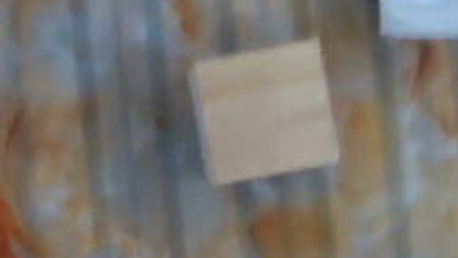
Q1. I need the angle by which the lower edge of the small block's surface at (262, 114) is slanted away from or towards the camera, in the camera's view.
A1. towards by 2°

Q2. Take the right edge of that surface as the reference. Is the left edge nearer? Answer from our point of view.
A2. yes

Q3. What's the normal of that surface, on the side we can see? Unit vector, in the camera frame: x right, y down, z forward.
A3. (0.10, -0.02, -0.99)

